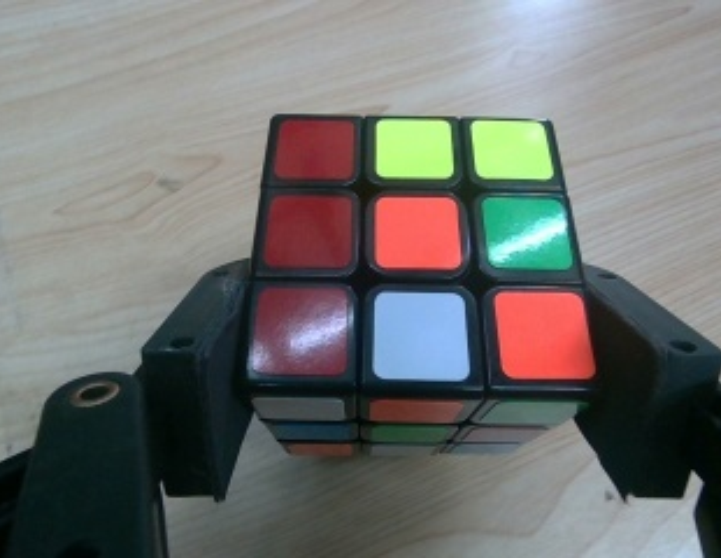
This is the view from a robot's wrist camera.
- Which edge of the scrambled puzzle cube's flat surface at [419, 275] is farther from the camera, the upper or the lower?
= upper
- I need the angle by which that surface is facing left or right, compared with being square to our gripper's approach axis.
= 0°
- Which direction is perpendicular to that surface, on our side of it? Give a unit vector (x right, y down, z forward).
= [0.00, -0.43, -0.90]
